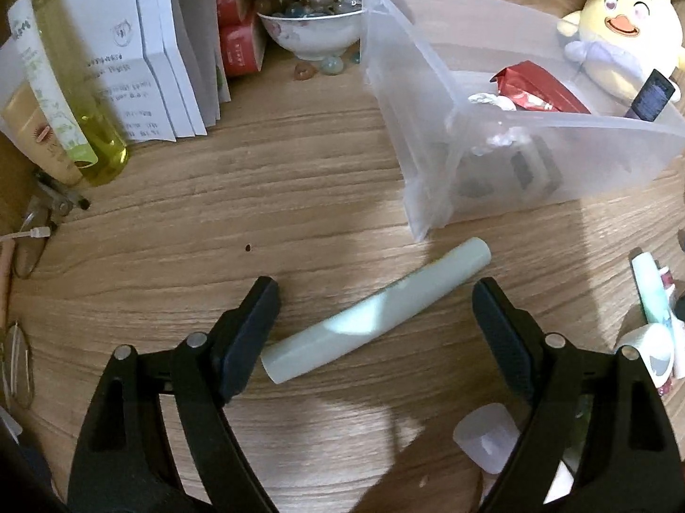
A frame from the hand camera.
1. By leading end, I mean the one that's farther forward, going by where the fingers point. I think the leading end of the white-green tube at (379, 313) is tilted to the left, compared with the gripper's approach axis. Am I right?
no
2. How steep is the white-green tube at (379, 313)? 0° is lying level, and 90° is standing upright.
1 deg
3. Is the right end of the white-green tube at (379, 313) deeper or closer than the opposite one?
deeper
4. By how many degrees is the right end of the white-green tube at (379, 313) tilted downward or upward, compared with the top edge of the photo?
29 deg upward
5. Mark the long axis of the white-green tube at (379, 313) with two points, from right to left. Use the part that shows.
(486, 245) and (265, 370)
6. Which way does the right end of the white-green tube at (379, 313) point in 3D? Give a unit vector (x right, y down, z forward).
(0.88, -0.44, 0.18)
